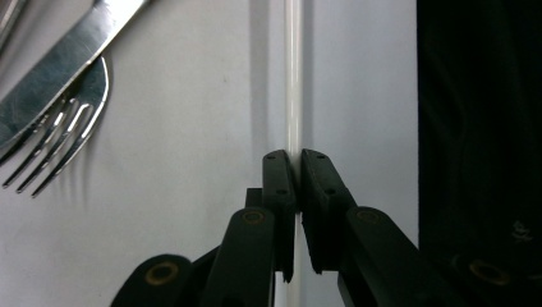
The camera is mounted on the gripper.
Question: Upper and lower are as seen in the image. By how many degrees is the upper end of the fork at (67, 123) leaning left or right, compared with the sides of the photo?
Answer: 36 deg right

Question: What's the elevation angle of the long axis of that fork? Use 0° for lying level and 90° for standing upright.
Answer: 1 deg

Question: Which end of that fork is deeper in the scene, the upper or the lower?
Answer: lower

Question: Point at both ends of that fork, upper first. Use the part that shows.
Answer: (110, 62) and (17, 192)

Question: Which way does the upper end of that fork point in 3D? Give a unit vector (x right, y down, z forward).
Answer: [0.62, -0.78, -0.07]

